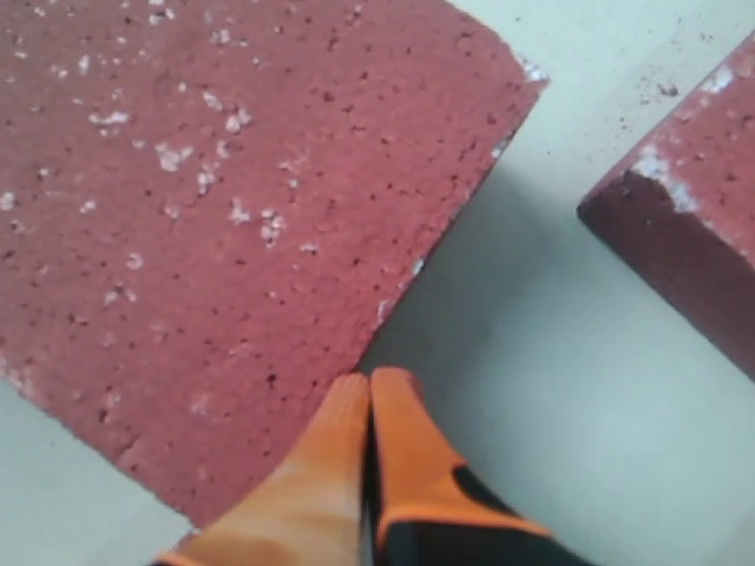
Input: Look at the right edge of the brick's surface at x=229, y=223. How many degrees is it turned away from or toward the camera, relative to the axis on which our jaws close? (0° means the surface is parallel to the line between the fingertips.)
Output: toward by 3 deg
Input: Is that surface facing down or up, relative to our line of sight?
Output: up
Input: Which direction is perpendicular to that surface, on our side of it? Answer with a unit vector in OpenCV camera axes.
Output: [-0.03, -0.09, -1.00]
